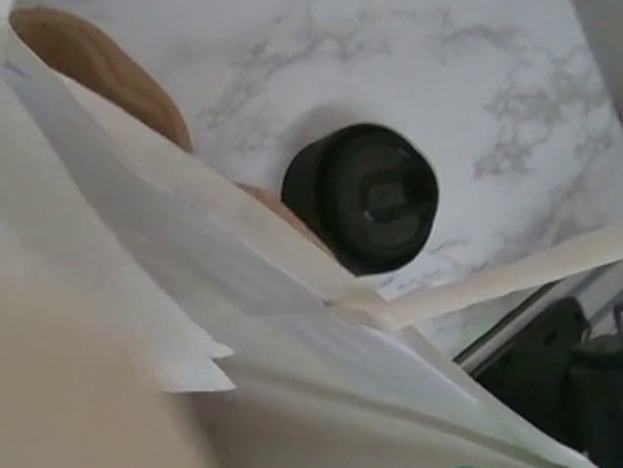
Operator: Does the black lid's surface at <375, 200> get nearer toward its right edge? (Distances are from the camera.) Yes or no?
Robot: No.
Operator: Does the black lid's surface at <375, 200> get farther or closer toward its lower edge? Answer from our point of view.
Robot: Closer.
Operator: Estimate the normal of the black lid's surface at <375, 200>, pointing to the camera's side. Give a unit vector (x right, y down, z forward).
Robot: x=0.53, y=-0.09, z=-0.84
